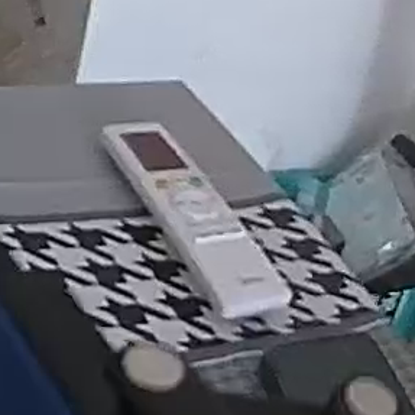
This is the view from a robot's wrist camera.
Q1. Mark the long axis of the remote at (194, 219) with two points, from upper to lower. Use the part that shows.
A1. (117, 115) and (267, 324)

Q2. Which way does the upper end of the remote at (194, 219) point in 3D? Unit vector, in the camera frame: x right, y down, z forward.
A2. x=-0.48, y=-0.56, z=0.67

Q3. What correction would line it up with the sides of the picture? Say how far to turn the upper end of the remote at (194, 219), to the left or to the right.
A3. turn it 36° right

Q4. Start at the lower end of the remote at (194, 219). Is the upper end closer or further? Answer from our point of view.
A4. further

